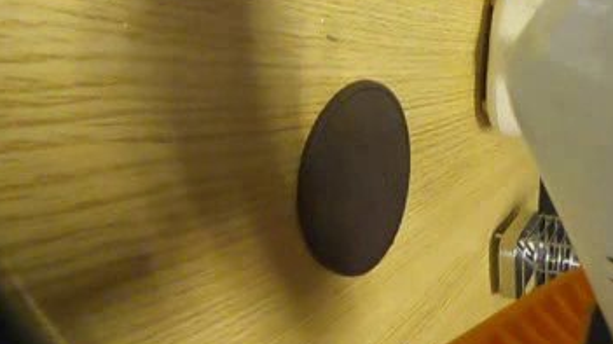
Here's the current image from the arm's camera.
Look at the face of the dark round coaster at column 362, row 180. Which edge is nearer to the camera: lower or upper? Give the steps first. Normal (right, down, forward): [0.76, 0.19, -0.62]
Result: The upper edge.
